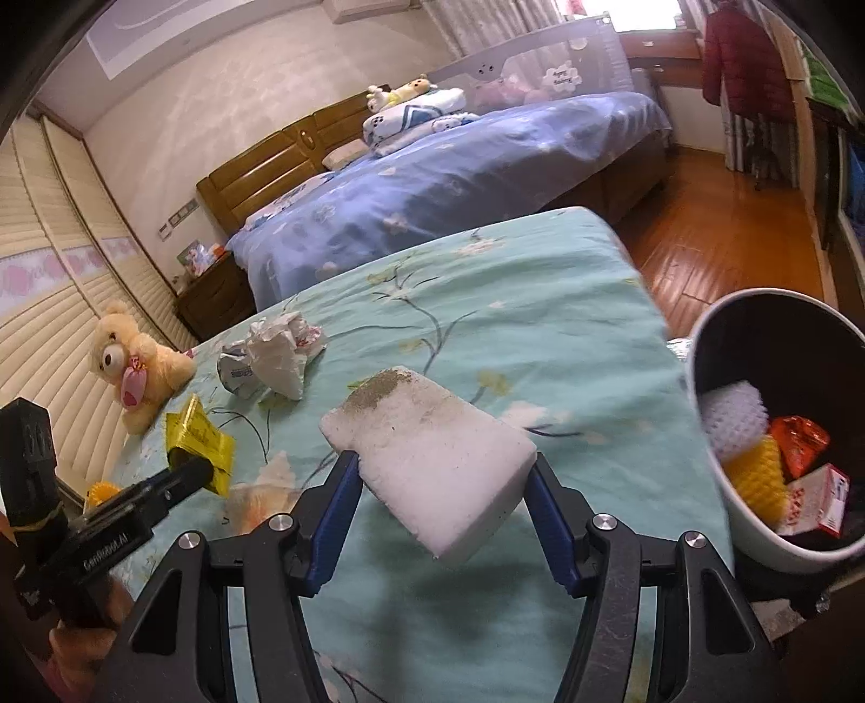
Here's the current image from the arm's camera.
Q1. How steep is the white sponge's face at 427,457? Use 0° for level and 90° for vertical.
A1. 9°

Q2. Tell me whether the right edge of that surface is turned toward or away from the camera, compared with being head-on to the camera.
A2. toward

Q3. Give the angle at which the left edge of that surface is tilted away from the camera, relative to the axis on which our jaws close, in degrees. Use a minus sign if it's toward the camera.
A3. 14

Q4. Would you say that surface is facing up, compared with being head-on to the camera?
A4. yes

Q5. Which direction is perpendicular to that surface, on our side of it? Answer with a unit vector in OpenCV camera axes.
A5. [-0.25, -0.73, -0.63]

